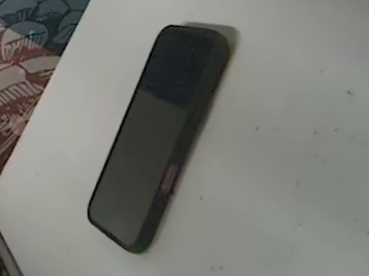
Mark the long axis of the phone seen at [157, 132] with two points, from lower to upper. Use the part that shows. [112, 241] and [203, 23]
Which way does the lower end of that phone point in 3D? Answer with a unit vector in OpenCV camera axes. (-0.41, 0.91, -0.05)
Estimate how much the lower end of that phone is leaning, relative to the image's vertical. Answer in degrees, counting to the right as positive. -23
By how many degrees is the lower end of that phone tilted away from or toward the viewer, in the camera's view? toward the viewer by 3 degrees
